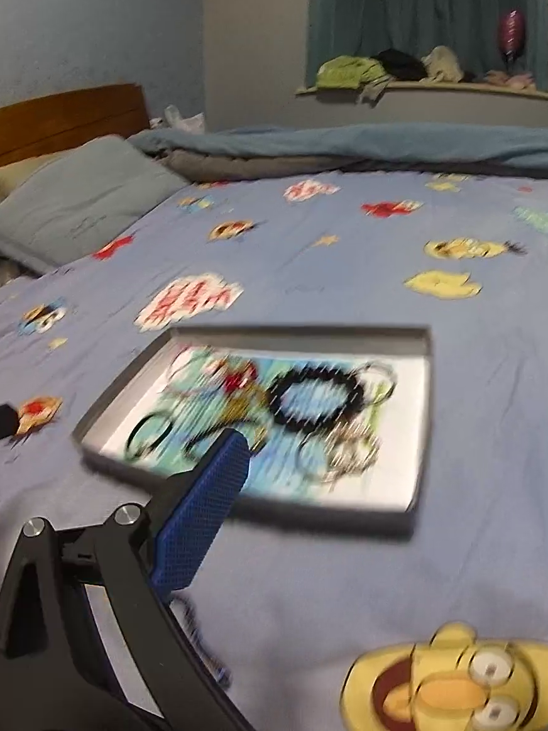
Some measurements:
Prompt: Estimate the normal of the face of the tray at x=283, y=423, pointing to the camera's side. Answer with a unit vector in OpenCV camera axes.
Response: [-0.24, -0.79, -0.57]

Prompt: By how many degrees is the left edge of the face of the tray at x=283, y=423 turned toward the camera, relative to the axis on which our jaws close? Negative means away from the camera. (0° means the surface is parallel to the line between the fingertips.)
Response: -4

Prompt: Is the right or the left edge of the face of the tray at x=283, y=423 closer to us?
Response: Right.

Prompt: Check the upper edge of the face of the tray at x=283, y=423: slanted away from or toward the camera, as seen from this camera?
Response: Away.

